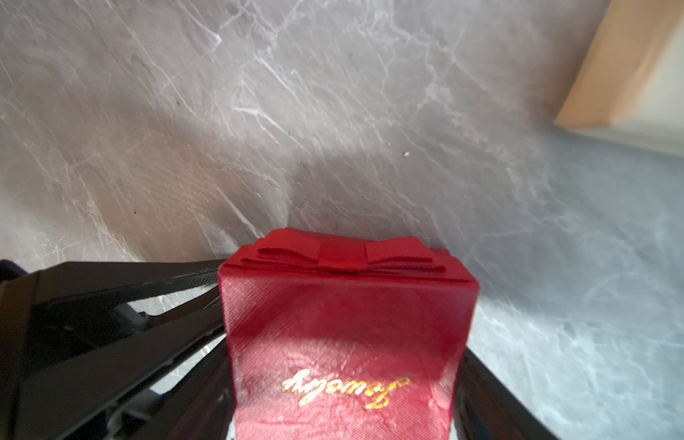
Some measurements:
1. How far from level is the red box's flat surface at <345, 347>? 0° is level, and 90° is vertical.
15 deg.
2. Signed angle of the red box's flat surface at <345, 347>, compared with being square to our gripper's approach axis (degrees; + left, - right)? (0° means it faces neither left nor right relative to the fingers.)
1
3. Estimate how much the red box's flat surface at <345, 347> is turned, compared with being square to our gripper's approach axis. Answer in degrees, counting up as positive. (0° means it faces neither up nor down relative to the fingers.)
14
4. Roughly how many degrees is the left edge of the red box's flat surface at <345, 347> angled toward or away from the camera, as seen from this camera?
Away by 2 deg.
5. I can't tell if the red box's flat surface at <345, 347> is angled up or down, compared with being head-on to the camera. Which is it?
Down.
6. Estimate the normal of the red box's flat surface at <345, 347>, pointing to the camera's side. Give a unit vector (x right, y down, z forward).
x=-0.03, y=0.24, z=-0.97
